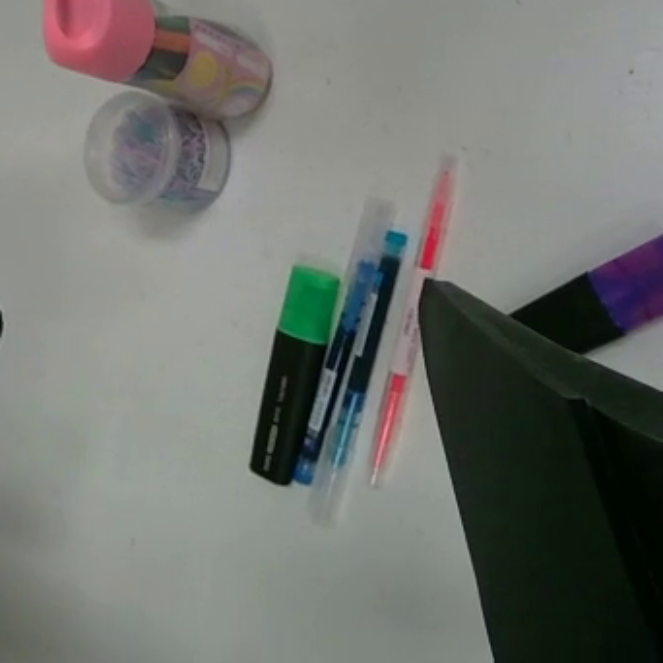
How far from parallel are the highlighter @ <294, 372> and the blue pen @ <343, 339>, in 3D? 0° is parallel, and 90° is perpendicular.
5°

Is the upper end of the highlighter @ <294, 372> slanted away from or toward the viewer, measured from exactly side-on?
toward the viewer

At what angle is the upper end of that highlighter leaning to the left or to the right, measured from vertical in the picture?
to the right by 14°

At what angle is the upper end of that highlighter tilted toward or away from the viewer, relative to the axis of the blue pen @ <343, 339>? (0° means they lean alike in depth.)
toward the viewer by 5°

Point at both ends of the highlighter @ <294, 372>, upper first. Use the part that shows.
<319, 269> and <268, 481>

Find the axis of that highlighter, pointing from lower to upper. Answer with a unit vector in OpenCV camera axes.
(0.24, -0.95, -0.22)

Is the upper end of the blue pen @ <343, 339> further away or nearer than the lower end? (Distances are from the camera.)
nearer

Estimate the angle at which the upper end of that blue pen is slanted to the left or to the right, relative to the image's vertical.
to the right by 16°

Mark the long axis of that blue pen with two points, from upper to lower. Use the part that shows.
<381, 200> and <302, 484>

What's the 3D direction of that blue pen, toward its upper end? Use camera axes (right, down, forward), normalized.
(0.27, -0.95, -0.13)

